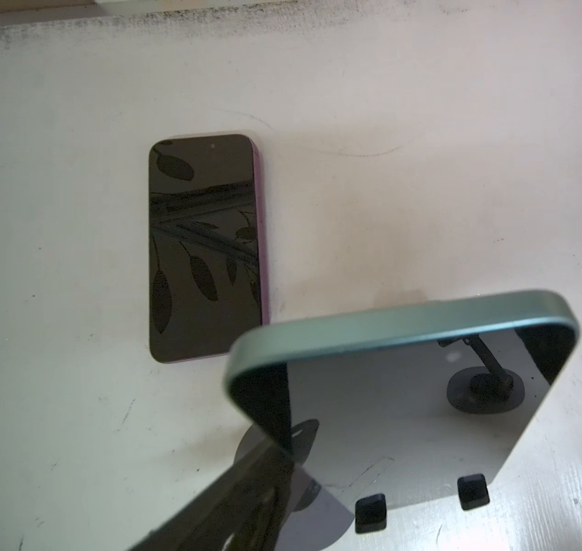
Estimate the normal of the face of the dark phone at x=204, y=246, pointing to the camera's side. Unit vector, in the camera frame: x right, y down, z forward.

(-0.35, -0.17, -0.92)

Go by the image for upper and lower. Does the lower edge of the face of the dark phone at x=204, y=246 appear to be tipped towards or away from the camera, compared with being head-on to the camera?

Towards

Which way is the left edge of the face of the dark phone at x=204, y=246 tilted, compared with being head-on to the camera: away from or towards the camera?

Away

